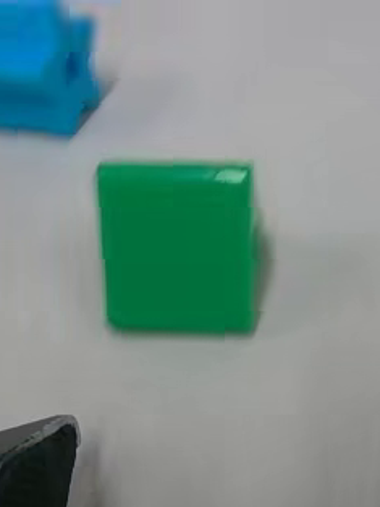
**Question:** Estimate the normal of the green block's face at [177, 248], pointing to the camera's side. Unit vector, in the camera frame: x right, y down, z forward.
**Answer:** x=-0.10, y=0.30, z=-0.95

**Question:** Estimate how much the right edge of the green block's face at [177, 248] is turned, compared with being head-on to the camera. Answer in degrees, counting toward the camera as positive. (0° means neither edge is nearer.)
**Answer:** 7

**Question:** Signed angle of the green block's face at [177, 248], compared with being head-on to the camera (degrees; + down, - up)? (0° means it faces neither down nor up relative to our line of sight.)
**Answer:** 17

